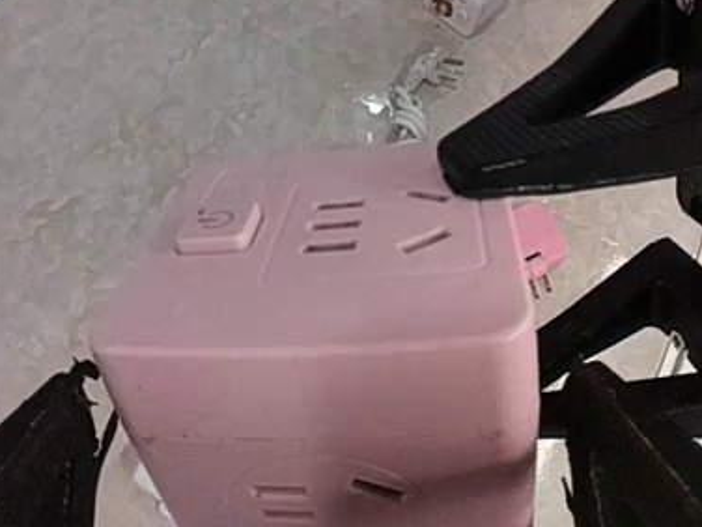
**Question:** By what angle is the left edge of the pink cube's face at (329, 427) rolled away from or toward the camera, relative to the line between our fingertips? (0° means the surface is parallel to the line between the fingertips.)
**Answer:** away from the camera by 7°

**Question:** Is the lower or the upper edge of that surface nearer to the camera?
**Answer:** the upper edge

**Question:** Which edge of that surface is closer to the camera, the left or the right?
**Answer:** the right edge

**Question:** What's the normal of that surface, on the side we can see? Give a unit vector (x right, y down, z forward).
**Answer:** [-0.08, 0.57, -0.82]

